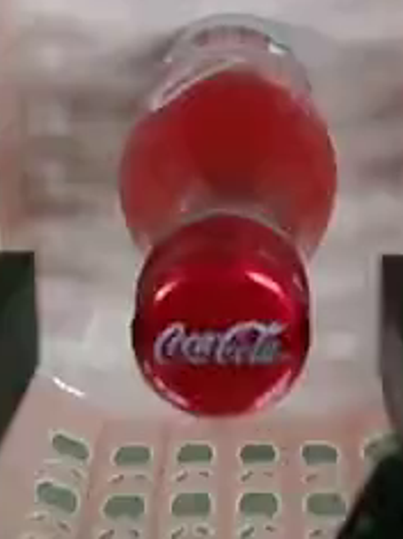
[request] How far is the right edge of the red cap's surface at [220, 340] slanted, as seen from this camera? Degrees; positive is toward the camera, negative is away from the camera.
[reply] 3
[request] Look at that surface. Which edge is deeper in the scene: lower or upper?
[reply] the lower edge
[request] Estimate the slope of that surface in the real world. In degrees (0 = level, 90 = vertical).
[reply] 2 degrees
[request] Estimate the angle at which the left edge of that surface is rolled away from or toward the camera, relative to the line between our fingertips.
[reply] toward the camera by 1 degree
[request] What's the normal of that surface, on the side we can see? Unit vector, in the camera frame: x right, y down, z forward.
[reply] [-0.06, 0.39, -0.92]
